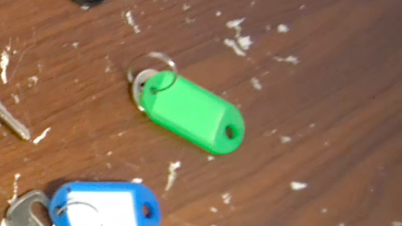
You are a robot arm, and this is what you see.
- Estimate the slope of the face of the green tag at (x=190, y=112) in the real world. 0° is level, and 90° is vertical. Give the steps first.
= Normal (right, down, forward): [0.72, -0.25, -0.65]
Up: [0.72, -0.31, -0.62]
Result: 4°
